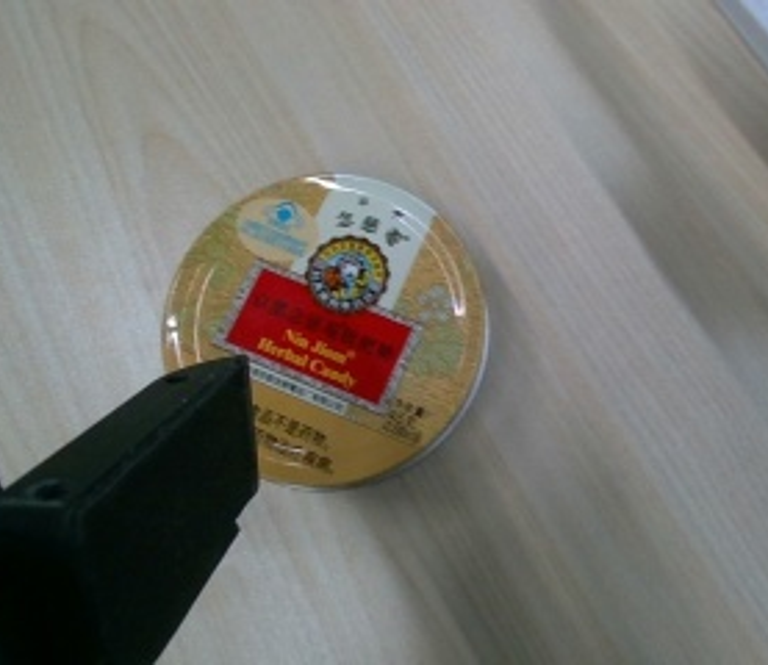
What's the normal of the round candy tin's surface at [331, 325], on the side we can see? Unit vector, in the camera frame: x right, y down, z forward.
(-0.13, -0.24, -0.96)

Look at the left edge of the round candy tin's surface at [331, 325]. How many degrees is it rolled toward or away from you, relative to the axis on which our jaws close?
toward by 1 deg

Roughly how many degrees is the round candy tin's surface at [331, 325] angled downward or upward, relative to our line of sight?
up by 15 deg

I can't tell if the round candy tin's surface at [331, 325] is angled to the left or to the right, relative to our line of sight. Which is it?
left

